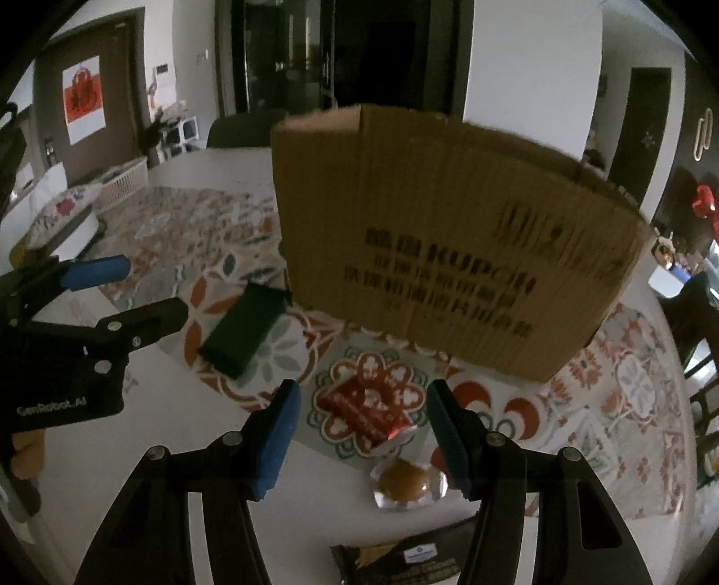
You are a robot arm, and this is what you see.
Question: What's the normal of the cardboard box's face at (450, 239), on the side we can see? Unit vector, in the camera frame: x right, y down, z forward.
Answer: [-0.40, 0.64, -0.65]

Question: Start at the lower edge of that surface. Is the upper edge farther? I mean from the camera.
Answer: no

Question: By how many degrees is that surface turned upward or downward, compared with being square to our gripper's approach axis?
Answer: 33° down

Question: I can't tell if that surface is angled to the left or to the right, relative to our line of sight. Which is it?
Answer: left

